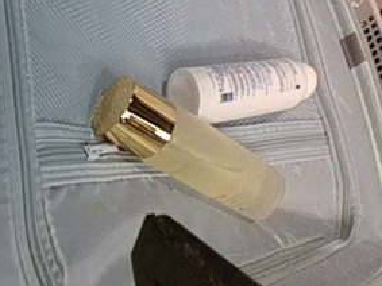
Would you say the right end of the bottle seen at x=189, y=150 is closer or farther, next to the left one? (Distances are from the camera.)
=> Farther
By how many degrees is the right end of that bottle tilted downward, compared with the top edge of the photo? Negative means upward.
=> 30
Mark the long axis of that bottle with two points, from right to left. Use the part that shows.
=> x=279, y=203 and x=100, y=98
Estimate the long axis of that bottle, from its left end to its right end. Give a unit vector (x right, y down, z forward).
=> x=0.69, y=0.41, z=0.60
